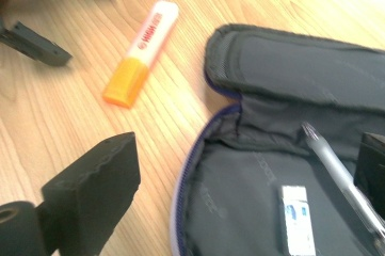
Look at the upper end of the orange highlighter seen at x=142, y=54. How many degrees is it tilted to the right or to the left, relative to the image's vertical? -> to the right by 29°
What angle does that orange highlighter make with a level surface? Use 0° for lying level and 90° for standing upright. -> 1°
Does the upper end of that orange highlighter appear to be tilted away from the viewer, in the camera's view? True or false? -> true
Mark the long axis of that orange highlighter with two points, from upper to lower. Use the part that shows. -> x=171, y=1 and x=113, y=105
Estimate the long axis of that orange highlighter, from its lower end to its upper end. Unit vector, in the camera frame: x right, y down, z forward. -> (0.32, -0.87, 0.36)
